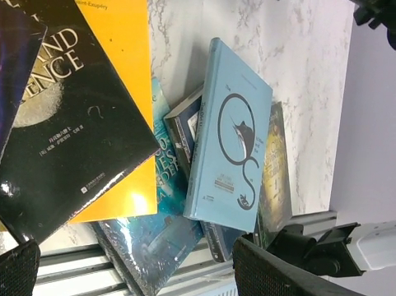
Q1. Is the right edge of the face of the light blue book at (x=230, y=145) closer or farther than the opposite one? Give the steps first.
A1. Normal (right, down, forward): x=0.79, y=-0.05, z=-0.61
Result: farther

